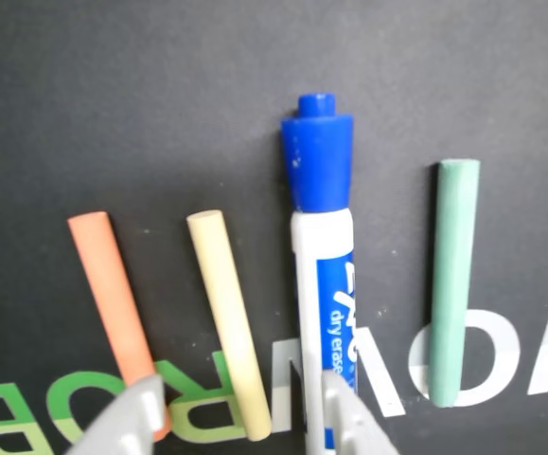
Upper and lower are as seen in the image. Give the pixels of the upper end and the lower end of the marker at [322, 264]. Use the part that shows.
[322, 92] and [323, 454]
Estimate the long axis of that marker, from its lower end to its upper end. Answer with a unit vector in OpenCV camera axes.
[-0.05, -0.96, -0.28]
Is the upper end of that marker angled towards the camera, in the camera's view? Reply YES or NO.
YES
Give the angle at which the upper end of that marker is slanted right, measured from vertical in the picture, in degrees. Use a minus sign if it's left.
0
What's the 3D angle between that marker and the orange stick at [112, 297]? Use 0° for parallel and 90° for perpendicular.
5 degrees
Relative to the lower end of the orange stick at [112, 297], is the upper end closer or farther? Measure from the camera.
closer
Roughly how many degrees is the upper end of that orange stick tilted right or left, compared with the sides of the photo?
17 degrees left
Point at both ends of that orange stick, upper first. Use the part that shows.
[86, 214] and [138, 381]
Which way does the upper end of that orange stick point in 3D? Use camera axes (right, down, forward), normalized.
[-0.14, -0.96, -0.26]
